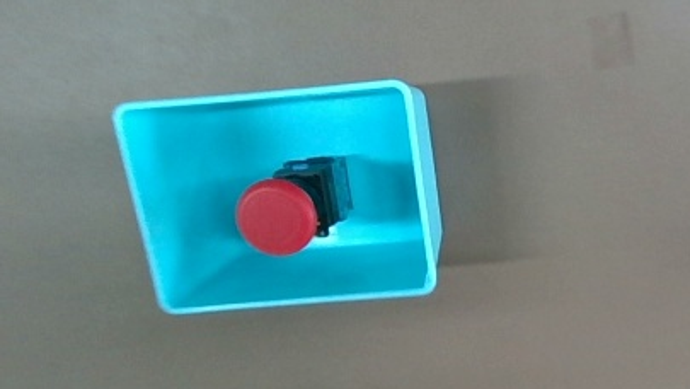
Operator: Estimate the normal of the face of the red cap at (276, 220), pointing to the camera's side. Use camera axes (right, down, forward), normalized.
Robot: x=-0.20, y=0.23, z=-0.95
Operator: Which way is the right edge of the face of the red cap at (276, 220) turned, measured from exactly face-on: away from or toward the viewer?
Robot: toward
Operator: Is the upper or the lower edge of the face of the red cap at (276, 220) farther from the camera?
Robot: lower
